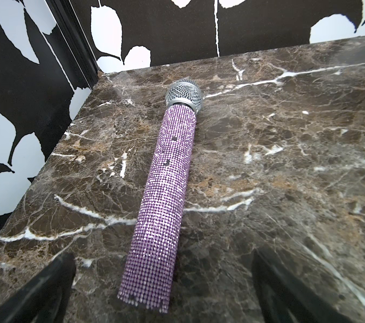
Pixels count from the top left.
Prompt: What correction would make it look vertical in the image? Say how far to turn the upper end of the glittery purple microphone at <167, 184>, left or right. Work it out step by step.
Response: Ends: upper <188, 78>; lower <142, 307>
Result: Turn it 11 deg left.

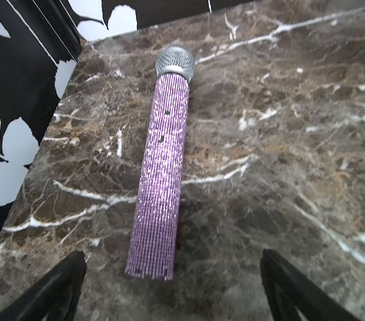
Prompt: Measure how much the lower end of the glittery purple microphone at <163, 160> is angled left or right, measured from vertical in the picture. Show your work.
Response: Ends: lower <147, 278>; upper <178, 45>
Result: 8 deg left.

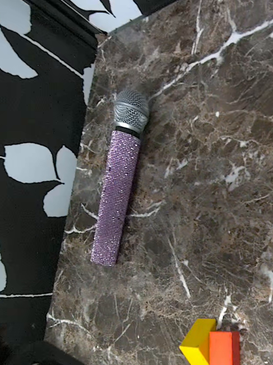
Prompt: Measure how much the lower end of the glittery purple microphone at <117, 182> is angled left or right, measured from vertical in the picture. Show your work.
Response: Ends: lower <100, 265>; upper <136, 91>
Result: 12 deg left.

